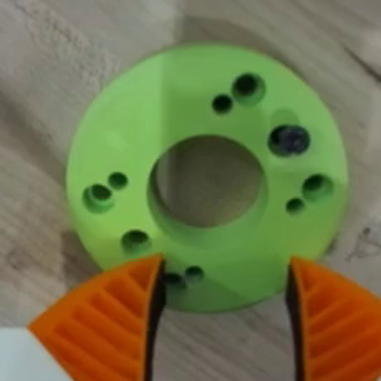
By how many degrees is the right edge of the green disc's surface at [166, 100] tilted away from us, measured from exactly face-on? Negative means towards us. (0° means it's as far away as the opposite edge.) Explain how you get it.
Normal (right, down, forward): x=0.00, y=0.33, z=-0.94
Result: -2
